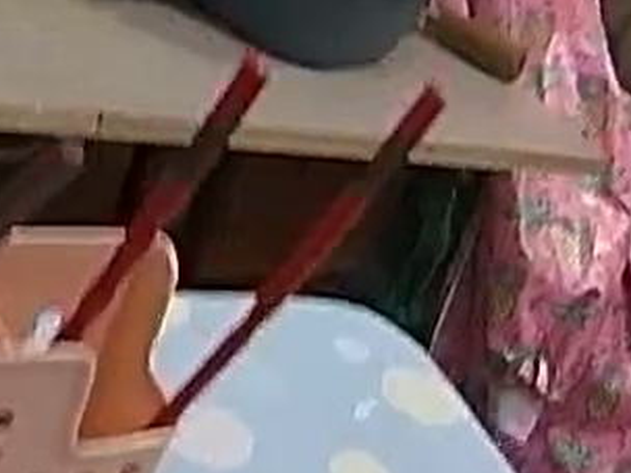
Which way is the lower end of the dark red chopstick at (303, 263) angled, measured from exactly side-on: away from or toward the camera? Away.
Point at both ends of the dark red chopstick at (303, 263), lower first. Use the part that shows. (154, 428) and (442, 90)
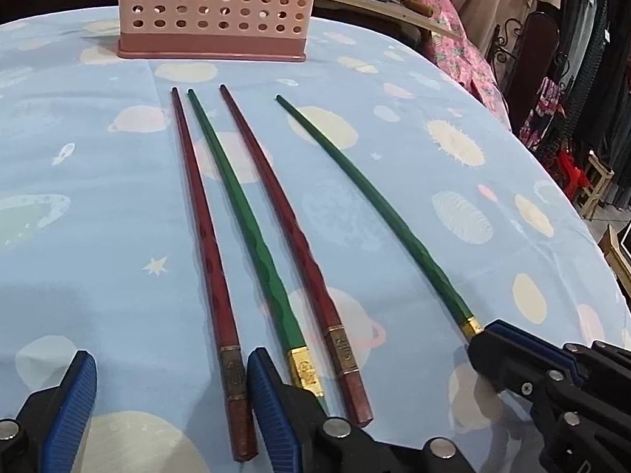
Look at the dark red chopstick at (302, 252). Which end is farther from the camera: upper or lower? The upper end.
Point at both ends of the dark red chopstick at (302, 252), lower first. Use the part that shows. (363, 427) and (220, 85)
